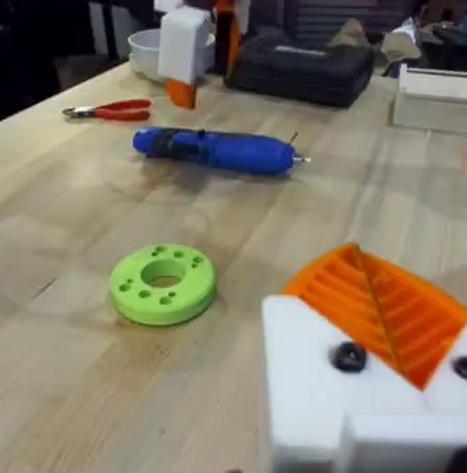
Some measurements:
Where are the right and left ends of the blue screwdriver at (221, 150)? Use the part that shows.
(308, 162) and (133, 138)
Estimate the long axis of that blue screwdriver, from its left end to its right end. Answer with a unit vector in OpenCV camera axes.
(0.94, 0.17, -0.28)
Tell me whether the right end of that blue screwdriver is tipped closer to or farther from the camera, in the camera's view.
Closer to the camera
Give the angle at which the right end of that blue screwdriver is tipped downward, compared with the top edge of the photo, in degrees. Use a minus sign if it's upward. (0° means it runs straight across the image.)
8
